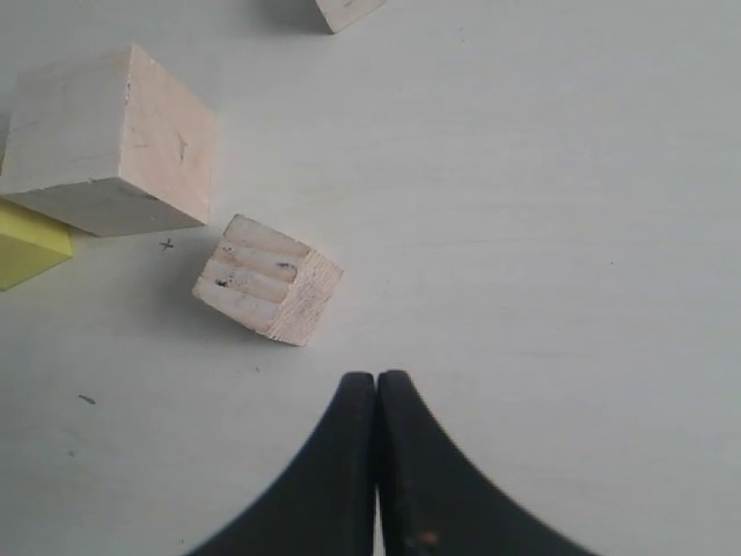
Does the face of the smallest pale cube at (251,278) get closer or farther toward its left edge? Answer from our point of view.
farther
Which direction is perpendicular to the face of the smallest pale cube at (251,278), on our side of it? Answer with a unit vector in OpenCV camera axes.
(-0.31, -0.22, -0.93)
